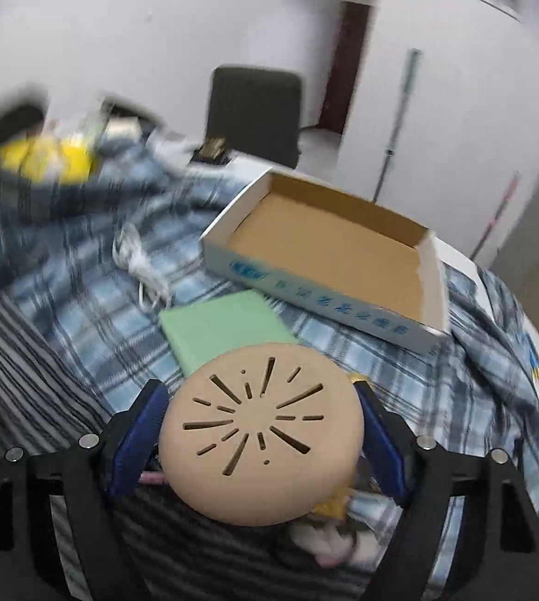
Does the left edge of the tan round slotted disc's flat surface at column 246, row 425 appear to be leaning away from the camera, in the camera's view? Yep.
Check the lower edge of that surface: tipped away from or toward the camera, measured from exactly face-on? Toward.
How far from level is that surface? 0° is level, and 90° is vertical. 17°.
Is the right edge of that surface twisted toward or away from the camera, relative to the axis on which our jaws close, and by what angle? Toward by 7°.
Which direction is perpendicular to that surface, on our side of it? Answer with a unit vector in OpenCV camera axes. x=-0.08, y=-0.78, z=-0.62
